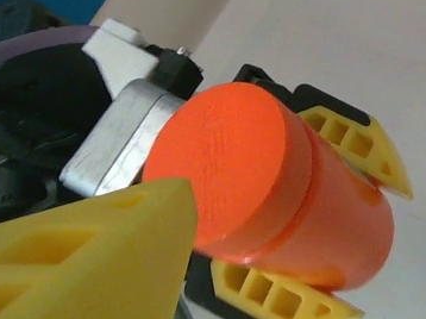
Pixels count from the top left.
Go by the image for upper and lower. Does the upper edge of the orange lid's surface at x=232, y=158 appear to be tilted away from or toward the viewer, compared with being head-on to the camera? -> Away.
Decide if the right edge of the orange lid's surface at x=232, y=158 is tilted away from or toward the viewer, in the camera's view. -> Toward.
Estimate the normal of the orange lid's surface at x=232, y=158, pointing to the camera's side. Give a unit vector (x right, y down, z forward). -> (-0.45, -0.31, -0.84)
